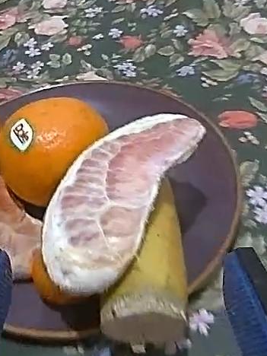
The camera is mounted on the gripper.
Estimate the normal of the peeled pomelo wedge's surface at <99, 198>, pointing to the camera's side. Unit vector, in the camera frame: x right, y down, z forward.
[-0.15, -0.70, -0.69]

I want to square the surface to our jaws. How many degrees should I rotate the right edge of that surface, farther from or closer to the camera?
turn it 10 degrees farther from the camera

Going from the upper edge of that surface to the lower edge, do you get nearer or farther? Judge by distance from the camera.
nearer

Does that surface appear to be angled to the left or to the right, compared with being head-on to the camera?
left

